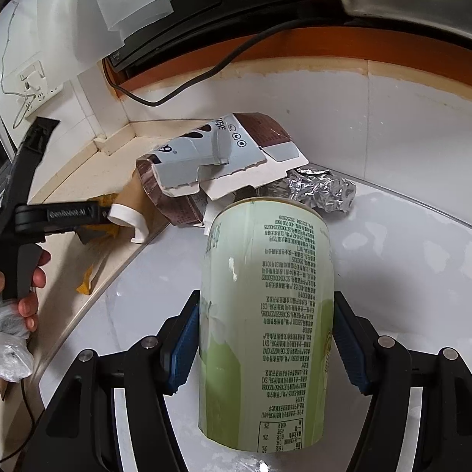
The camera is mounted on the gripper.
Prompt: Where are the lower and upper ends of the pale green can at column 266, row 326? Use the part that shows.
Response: column 263, row 452 and column 269, row 197

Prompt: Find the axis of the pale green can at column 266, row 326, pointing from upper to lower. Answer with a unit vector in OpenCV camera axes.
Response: [-0.07, 0.92, -0.39]

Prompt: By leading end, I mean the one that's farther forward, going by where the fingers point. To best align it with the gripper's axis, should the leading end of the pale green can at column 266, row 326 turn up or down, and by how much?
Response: turn it 53 degrees down

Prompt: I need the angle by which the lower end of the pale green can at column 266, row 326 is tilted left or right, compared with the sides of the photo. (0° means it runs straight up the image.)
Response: 1 degree left

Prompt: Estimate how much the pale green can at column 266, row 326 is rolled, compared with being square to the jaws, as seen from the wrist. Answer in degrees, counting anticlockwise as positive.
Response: -2

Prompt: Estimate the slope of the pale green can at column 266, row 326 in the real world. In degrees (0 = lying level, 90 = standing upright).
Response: 16 degrees

